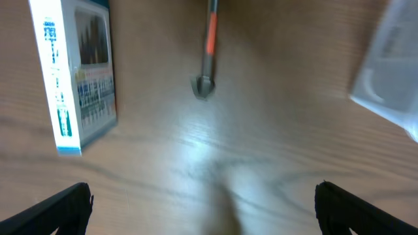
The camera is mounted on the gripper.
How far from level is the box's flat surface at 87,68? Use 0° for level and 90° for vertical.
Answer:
90 degrees
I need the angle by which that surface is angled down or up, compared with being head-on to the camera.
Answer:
0 degrees
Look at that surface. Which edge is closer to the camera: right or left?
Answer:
the left edge
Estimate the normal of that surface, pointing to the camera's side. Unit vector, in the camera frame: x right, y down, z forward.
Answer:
(1.00, 0.06, -0.04)
